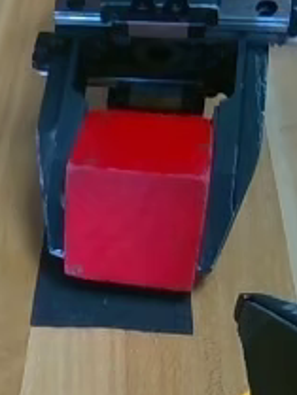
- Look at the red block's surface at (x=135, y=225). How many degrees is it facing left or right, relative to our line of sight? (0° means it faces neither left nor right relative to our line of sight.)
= left by 5 degrees
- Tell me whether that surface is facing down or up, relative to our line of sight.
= down
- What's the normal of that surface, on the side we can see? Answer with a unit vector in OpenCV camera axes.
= [-0.06, 0.47, -0.88]
